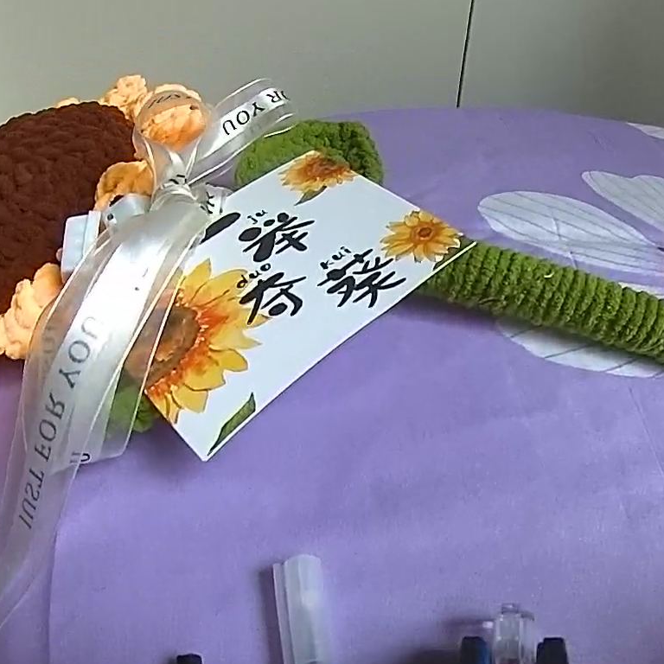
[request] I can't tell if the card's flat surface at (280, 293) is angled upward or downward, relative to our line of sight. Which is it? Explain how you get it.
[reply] Normal (right, down, forward): x=-0.08, y=-0.62, z=-0.78
Result: Upward
